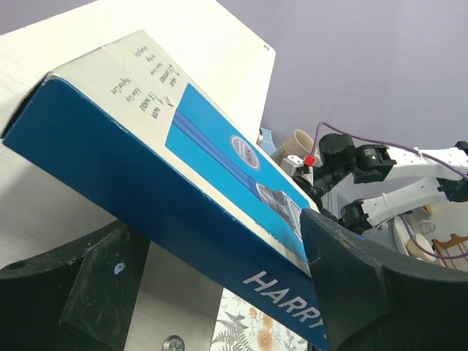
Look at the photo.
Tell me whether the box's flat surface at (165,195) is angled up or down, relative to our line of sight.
Down.
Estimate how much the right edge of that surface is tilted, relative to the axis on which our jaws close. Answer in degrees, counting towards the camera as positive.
-4
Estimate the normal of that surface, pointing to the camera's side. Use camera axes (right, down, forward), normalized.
x=0.08, y=0.51, z=-0.86
